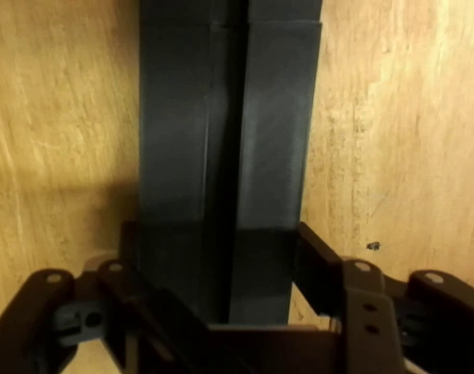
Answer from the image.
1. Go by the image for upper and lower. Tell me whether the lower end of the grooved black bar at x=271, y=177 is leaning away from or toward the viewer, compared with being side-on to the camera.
Away from the viewer
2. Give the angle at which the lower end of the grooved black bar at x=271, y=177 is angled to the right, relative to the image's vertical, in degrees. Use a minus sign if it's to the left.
-6
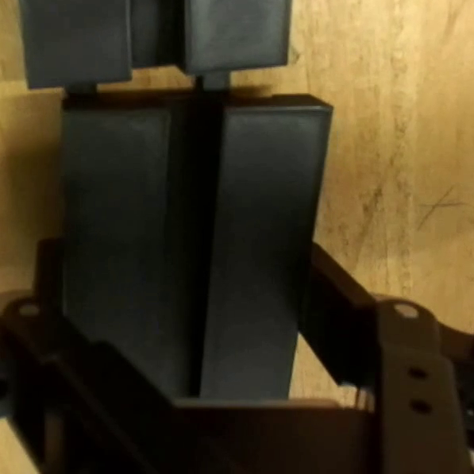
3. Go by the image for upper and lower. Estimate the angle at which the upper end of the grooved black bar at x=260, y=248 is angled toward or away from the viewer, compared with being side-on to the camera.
Toward the viewer by 29 degrees
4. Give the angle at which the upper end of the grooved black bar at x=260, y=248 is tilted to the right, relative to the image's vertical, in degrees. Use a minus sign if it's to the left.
7
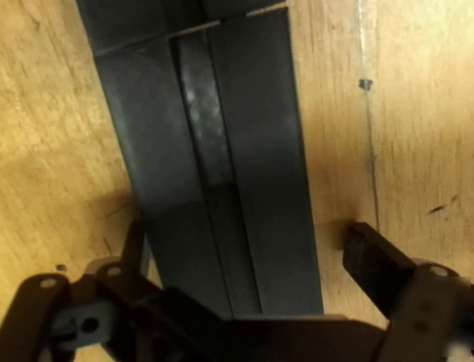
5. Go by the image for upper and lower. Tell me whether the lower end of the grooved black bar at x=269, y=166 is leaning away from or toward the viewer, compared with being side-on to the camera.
Away from the viewer
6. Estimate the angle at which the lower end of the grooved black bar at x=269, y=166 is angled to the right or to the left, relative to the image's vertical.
To the right by 9 degrees
